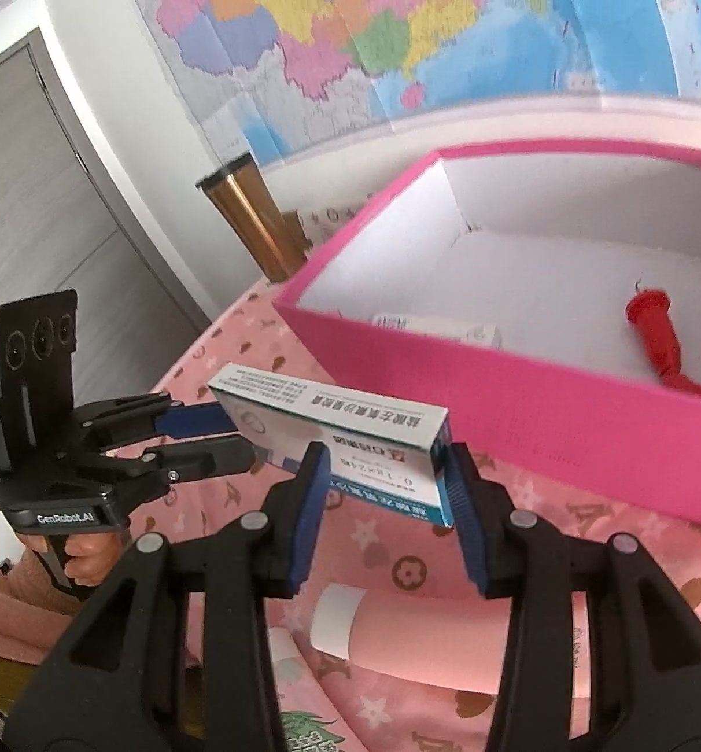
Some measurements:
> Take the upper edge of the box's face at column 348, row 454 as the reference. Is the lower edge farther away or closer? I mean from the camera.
Farther away.
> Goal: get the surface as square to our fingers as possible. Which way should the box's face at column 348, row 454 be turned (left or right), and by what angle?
Turn it right by 29°.
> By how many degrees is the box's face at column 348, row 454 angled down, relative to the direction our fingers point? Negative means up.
27
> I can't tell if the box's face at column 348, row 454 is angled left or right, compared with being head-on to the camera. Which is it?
Left.
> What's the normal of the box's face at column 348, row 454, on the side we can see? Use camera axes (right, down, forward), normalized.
(-0.51, 0.62, -0.60)
